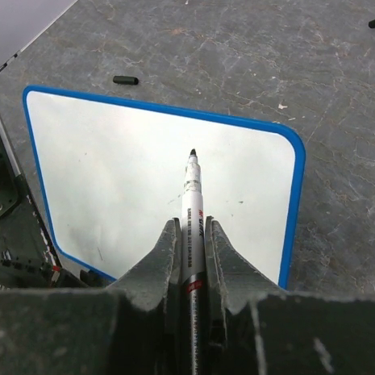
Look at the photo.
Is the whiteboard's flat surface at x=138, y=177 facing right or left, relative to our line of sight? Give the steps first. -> Normal (right, down, forward): x=-0.58, y=0.35, z=-0.73
Result: Left.
